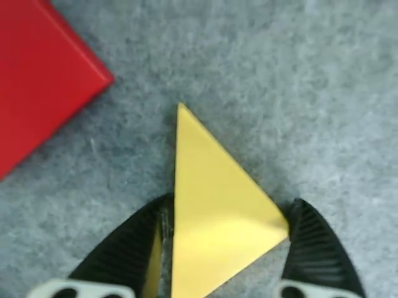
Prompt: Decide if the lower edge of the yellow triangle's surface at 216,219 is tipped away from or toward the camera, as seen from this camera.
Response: Away from the camera

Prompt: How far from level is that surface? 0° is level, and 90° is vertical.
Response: 3°

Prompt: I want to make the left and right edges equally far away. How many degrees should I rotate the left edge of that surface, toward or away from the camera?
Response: Turn it 1° toward the camera

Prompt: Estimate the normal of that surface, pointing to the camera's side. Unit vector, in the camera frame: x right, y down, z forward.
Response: x=-0.07, y=0.30, z=-0.95

